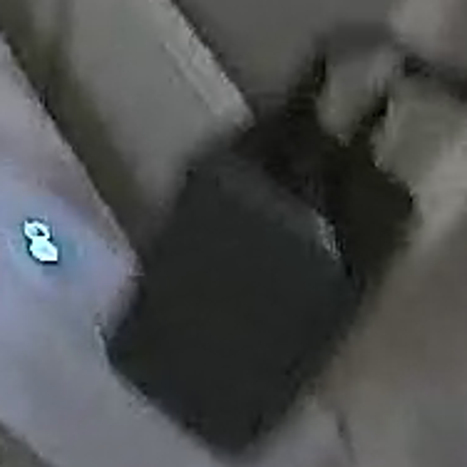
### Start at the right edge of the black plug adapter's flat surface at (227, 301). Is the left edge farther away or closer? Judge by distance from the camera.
Farther away

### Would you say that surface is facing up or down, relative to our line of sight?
Down

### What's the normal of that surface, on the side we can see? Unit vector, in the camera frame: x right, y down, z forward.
[-0.44, 0.42, -0.79]

